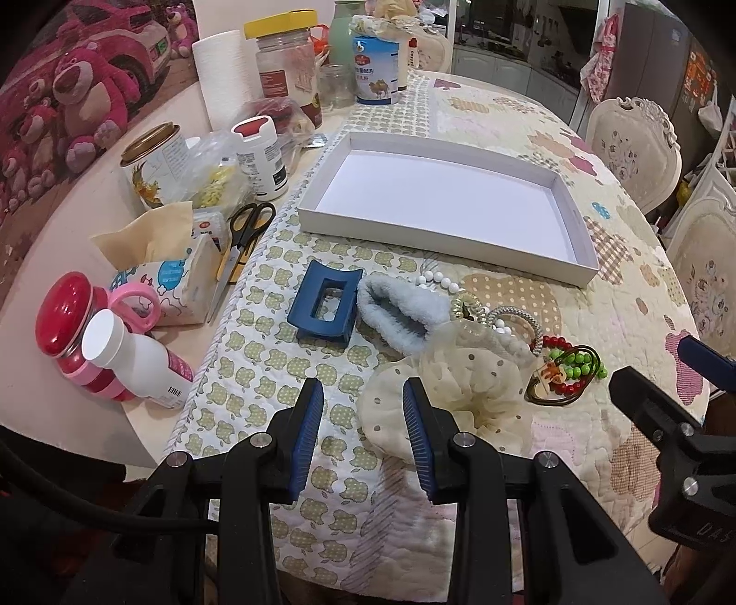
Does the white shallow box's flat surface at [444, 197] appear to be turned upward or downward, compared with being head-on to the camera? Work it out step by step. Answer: Normal (right, down, forward): (-0.02, -0.53, -0.85)
Result: up
